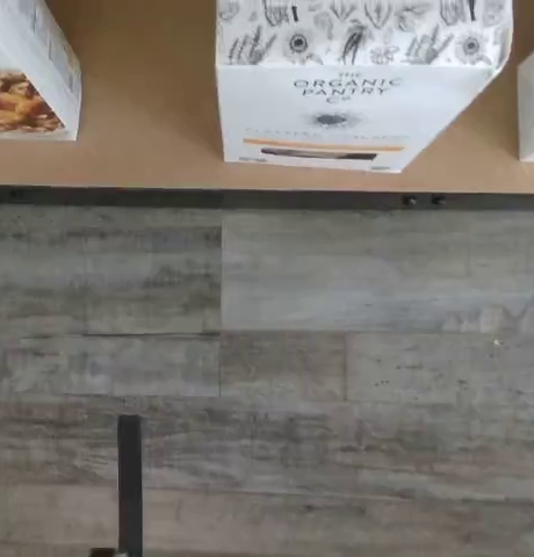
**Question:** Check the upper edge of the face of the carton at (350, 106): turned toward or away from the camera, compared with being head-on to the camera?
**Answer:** toward

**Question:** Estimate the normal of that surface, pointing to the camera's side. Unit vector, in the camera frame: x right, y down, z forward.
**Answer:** [-0.05, 0.99, -0.10]

